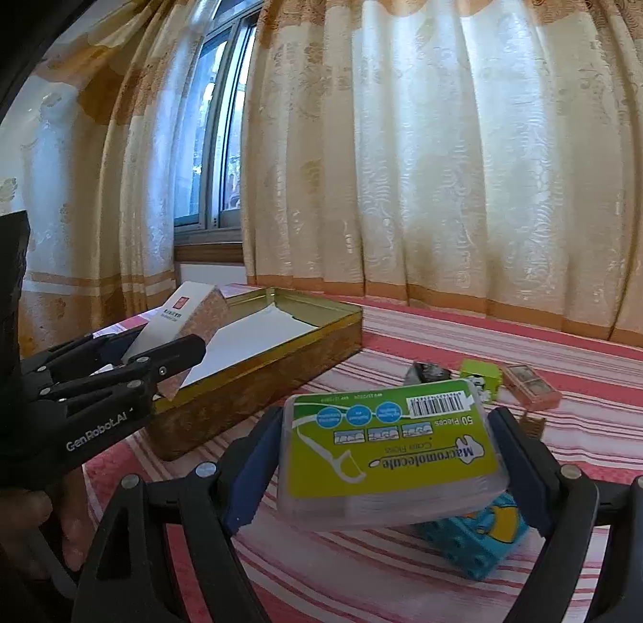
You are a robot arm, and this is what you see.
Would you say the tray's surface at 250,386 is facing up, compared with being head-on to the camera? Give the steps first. Normal (right, down, forward): x=0.74, y=0.19, z=-0.65
Result: no
